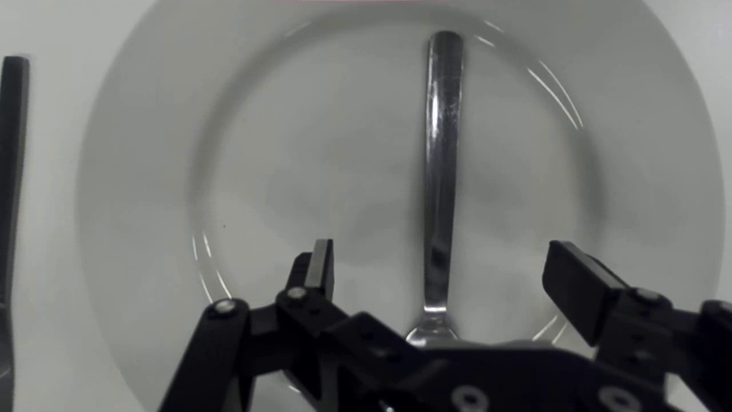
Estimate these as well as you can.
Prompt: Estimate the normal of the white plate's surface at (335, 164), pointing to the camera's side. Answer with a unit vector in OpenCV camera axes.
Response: x=0.00, y=-0.07, z=-1.00

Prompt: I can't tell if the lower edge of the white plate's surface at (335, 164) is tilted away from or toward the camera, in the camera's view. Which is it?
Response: Toward.

